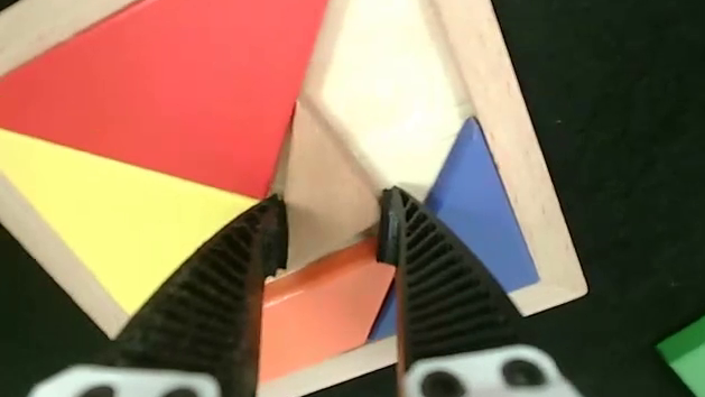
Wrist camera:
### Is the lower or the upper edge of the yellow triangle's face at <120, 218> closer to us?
Upper.

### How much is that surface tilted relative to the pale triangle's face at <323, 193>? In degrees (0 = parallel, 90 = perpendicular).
1 deg.

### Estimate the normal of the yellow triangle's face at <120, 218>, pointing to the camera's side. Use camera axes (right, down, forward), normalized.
x=0.03, y=0.55, z=-0.84

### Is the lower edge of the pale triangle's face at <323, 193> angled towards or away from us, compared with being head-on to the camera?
Away.

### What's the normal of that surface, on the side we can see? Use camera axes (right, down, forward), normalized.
x=0.04, y=0.55, z=-0.84

